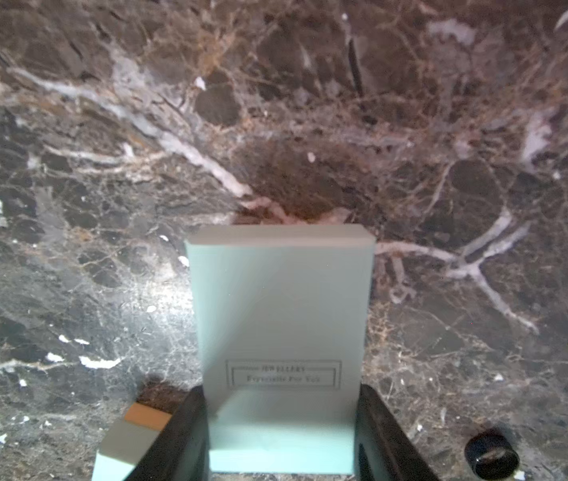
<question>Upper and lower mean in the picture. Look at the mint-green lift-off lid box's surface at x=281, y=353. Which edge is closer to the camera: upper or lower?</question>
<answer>Upper</answer>
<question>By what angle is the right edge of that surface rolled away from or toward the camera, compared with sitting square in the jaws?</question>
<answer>0°</answer>
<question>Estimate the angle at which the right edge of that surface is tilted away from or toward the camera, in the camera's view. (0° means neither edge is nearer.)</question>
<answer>Away by 1°</answer>
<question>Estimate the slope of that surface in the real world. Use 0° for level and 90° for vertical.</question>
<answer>4°</answer>
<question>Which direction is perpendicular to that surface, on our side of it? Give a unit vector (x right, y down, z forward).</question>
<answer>x=0.02, y=0.25, z=-0.97</answer>
